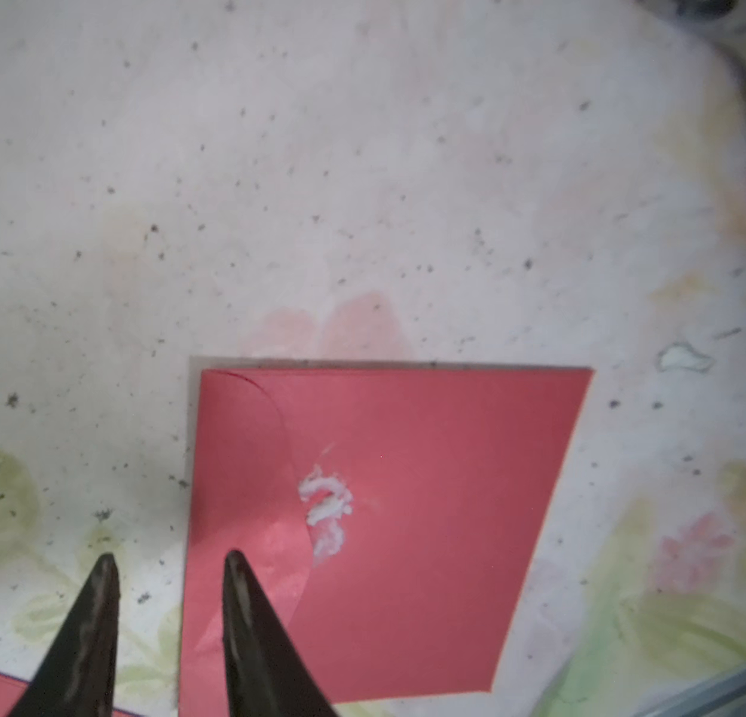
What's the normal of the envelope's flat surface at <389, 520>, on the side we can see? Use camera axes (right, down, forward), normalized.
[0.50, 0.29, -0.81]

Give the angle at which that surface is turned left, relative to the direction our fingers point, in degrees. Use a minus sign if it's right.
-5

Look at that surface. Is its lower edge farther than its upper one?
Yep

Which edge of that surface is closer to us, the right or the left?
The left edge

